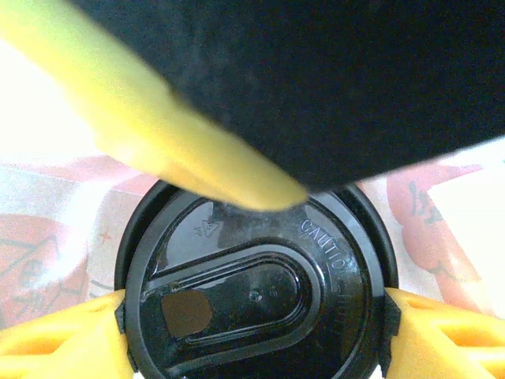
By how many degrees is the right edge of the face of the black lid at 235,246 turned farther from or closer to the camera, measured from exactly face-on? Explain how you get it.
Normal (right, down, forward): (0.00, -0.06, -1.00)
Result: 3° closer to the camera.

